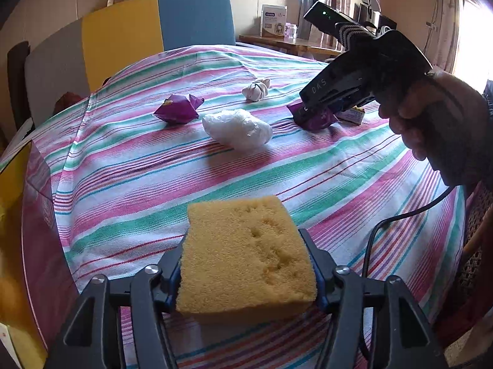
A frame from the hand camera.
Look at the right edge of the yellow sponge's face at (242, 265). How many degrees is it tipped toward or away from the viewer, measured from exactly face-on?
0°
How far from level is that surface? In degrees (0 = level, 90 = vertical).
8°
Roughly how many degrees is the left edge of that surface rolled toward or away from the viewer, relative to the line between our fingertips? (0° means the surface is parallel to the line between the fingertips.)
toward the viewer by 1°
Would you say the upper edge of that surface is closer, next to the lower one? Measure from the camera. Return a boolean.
false
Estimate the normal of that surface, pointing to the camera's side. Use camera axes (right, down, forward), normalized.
x=0.03, y=-0.77, z=-0.63
